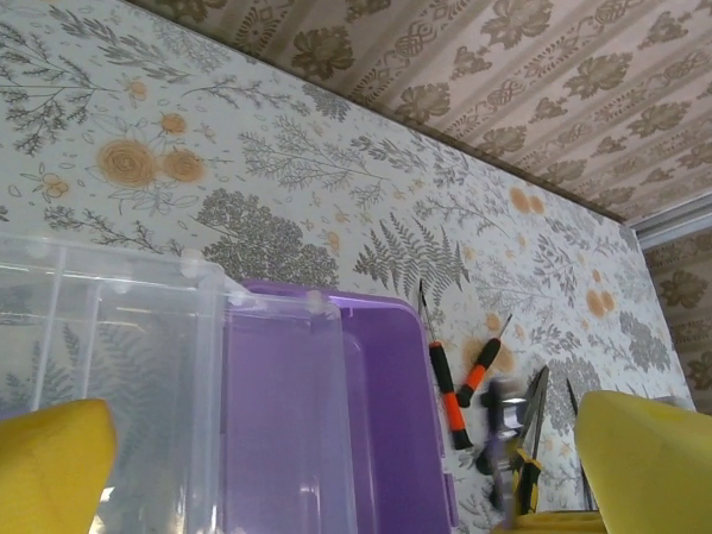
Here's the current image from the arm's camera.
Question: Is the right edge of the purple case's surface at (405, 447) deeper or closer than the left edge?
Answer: Closer.

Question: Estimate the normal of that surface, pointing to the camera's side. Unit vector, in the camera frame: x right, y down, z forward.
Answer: x=-0.80, y=-0.19, z=-0.56

